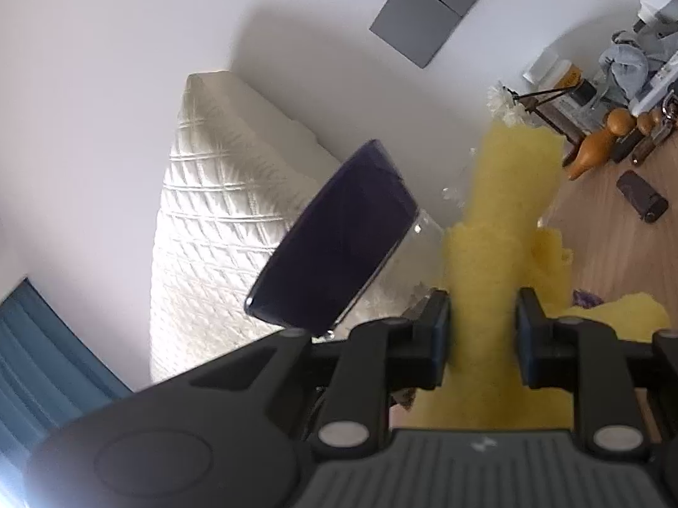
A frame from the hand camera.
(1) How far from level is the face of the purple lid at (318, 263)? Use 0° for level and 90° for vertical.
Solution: 73°
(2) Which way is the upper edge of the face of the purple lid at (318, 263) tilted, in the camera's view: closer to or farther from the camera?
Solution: closer
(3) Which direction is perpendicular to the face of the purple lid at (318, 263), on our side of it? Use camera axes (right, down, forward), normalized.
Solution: (0.12, 0.35, -0.93)
